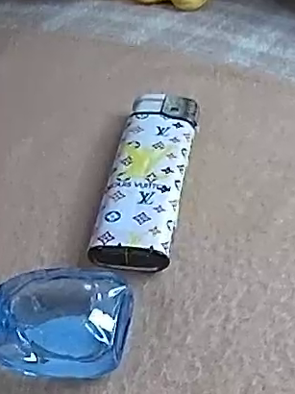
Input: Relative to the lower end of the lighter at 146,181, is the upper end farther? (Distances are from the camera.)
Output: Yep
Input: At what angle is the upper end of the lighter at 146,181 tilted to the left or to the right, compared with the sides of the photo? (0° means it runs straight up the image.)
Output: Right by 14 degrees
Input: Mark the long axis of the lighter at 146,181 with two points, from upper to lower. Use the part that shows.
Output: 169,94 and 124,270
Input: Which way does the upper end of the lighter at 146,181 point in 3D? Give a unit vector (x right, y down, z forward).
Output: (0.15, -0.67, 0.72)
